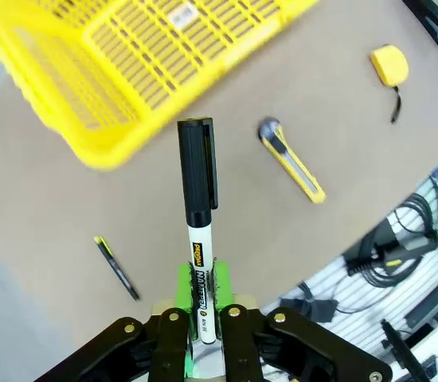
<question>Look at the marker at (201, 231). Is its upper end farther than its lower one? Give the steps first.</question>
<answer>Ends: upper (195, 118); lower (206, 343)
Axis, lower to upper (right, down, forward): (-0.03, -0.96, -0.29)
Result: nope</answer>
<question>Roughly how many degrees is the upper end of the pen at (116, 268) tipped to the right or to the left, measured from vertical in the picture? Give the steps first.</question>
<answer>Ends: upper (96, 235); lower (138, 300)
Result: 33 degrees left</answer>
